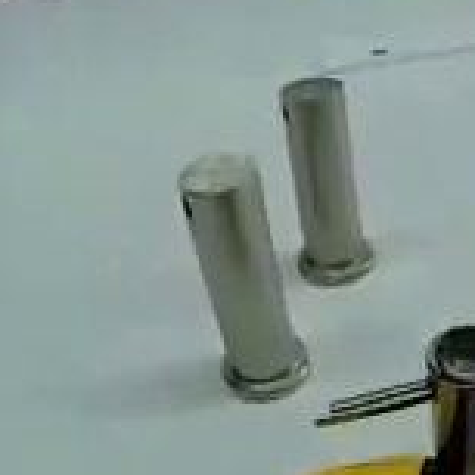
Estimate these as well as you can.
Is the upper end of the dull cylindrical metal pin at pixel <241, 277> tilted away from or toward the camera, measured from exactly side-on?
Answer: Toward.
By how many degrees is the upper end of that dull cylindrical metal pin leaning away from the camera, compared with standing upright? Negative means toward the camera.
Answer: 1
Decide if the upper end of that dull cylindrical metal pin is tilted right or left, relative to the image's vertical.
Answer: Left.
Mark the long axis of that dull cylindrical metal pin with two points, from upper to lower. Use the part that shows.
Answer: <215, 154> and <273, 398>
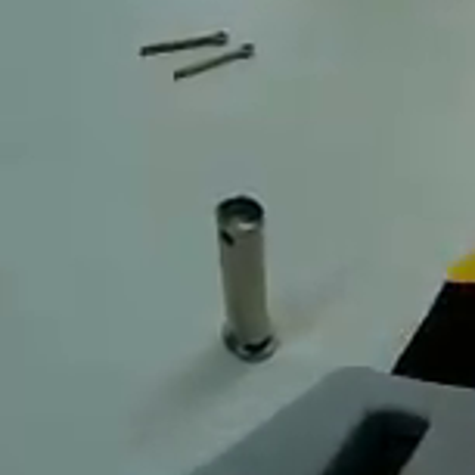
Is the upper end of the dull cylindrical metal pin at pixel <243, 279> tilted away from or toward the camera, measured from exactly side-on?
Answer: Toward.
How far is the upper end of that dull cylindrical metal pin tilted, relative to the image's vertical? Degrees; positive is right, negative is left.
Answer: -5
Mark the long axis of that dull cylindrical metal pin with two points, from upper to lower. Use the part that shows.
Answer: <238, 196> and <252, 361>
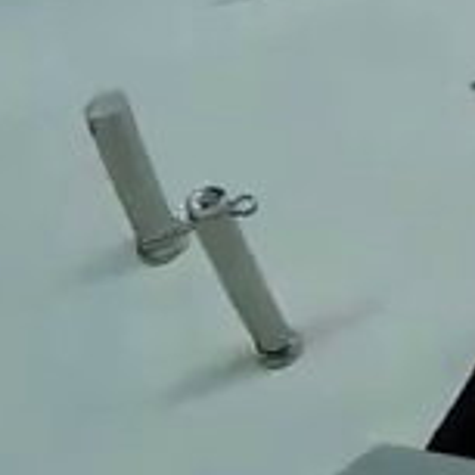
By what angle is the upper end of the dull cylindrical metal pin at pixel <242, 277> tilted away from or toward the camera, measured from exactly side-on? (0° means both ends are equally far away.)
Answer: 41 deg toward.
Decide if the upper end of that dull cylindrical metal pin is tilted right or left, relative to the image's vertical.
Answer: Left.
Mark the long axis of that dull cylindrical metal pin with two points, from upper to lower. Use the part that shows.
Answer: <204, 187> and <286, 363>
